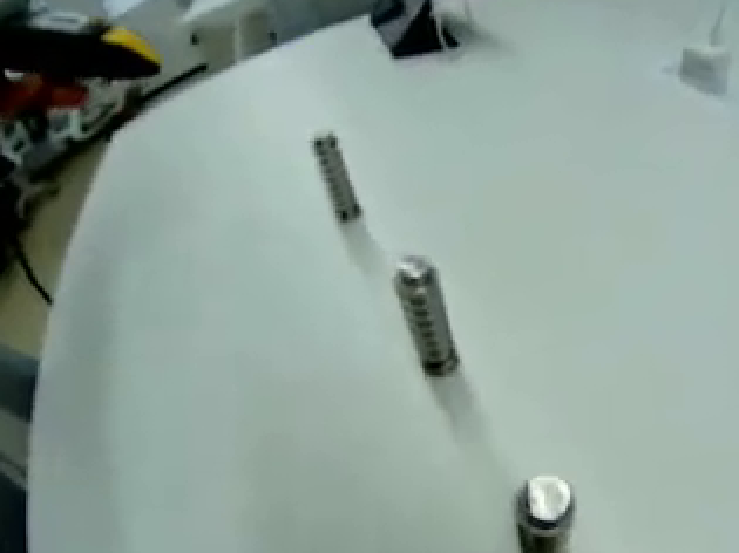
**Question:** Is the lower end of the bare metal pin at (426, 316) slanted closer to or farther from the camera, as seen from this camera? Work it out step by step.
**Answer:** Ends: lower (443, 375); upper (409, 257)
Axis, upper to lower (right, down, forward): x=0.27, y=0.71, z=0.65
Result: Farther

